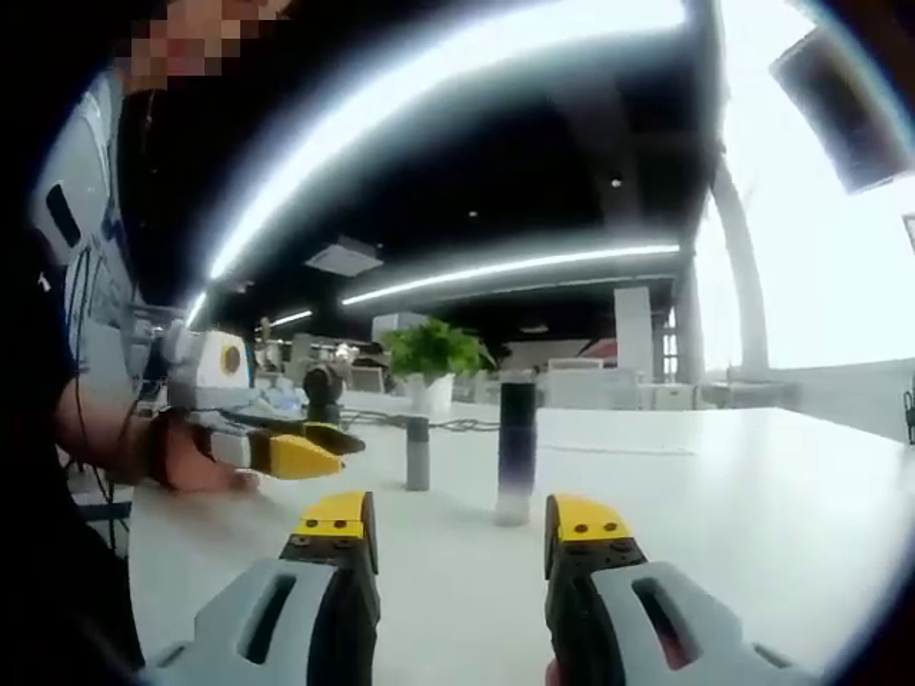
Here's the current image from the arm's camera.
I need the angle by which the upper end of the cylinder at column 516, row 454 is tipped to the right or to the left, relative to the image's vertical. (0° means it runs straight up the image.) 2 deg to the right
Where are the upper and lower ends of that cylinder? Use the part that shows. column 518, row 382 and column 513, row 525
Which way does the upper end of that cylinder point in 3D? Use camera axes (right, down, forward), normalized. x=0.02, y=-0.99, z=0.14
